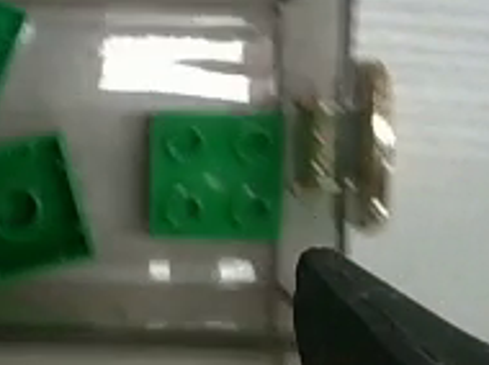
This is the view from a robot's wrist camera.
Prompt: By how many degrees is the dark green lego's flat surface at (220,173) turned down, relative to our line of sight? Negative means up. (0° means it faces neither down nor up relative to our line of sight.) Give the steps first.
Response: Normal (right, down, forward): x=0.18, y=0.06, z=-0.98
Result: 3

